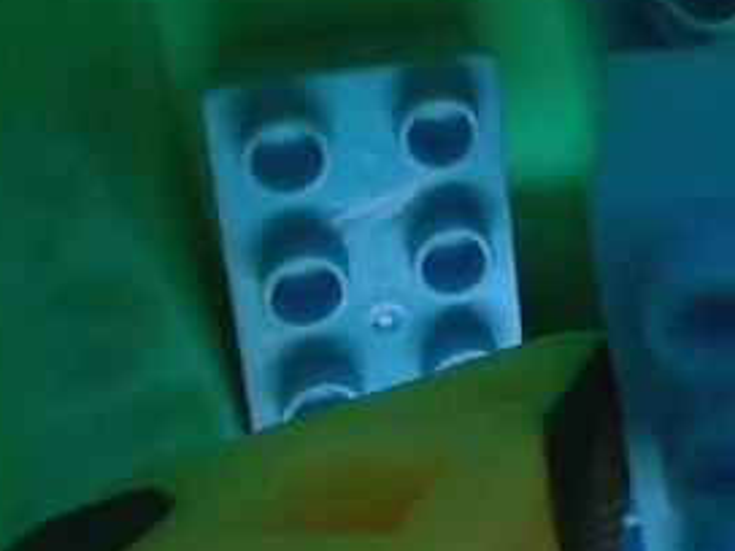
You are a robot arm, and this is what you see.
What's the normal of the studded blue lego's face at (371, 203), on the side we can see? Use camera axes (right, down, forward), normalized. (0.07, 0.39, -0.92)
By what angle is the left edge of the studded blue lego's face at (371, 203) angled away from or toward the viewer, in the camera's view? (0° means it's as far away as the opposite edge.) 4 deg toward.
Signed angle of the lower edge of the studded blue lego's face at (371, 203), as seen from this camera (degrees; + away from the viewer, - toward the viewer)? 20
